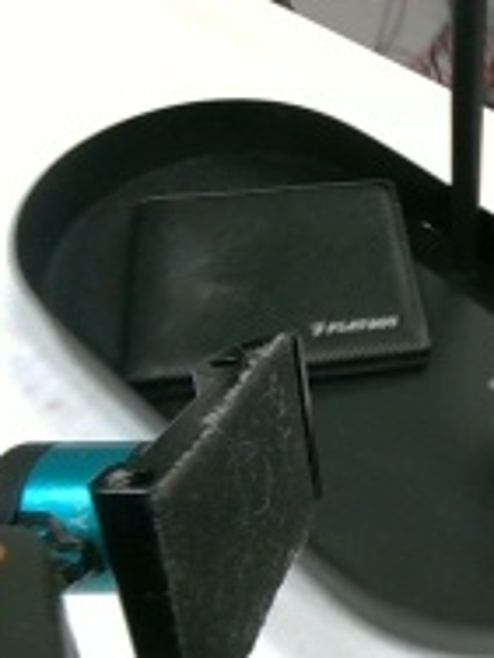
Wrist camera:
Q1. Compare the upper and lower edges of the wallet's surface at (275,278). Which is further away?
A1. the upper edge

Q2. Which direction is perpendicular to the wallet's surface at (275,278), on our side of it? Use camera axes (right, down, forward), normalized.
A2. x=-0.16, y=-0.63, z=-0.76

